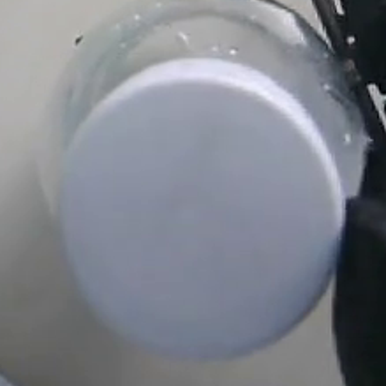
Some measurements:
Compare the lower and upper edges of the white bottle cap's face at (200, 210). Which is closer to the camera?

The upper edge

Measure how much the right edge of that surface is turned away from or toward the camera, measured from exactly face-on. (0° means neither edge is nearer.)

Toward the camera by 5°

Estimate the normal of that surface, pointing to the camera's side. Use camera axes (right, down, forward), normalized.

[-0.10, 0.22, -0.97]

